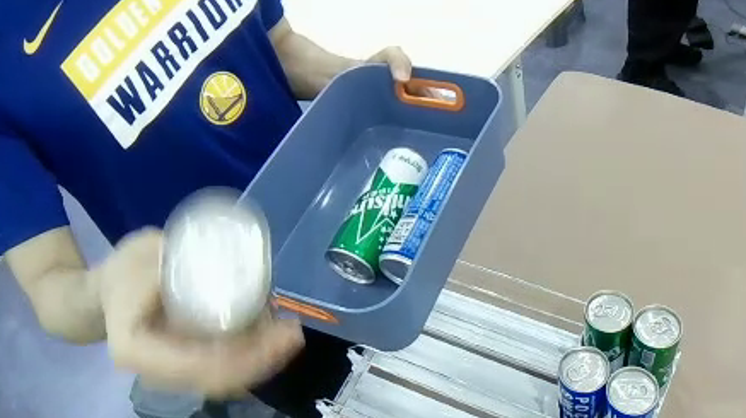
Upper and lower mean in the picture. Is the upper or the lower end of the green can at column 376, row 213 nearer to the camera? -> Lower
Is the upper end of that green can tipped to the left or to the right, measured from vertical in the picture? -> Right
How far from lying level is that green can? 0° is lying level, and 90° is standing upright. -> 4°
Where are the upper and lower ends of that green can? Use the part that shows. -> column 412, row 151 and column 341, row 276
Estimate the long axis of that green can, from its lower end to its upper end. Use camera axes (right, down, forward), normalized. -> (0.44, -0.78, 0.45)
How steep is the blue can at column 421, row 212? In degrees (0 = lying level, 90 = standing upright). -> 0°
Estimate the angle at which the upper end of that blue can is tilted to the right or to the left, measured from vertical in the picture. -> Right by 29°
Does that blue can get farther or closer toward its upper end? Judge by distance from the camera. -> Farther
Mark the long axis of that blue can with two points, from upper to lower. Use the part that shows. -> column 457, row 147 and column 386, row 277
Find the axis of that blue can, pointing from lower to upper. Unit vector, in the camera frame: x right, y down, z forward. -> (0.43, -0.74, 0.52)
